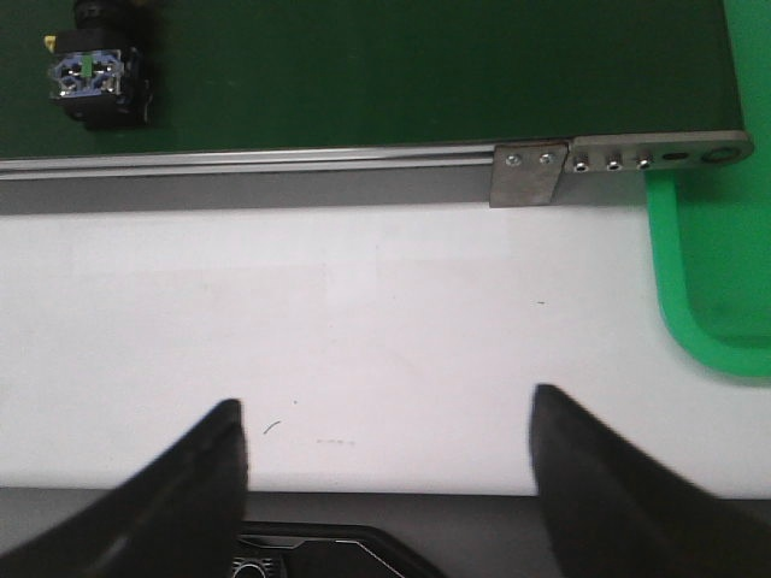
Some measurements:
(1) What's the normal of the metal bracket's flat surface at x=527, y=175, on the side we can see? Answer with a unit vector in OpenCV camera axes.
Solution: (-0.01, 0.96, -0.27)
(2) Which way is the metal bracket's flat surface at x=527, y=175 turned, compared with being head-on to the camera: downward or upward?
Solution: Down
